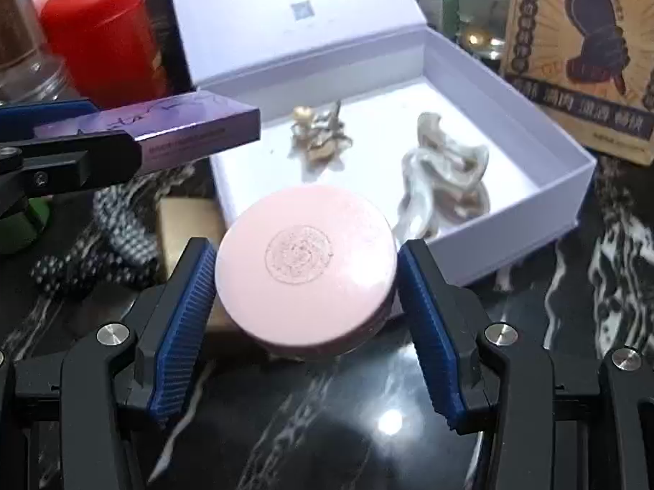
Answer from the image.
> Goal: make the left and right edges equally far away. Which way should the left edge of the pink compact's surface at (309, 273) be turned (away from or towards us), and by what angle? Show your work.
Normal (right, down, forward): x=-0.13, y=-0.47, z=-0.87
Result: Turn it towards us by 10 degrees.
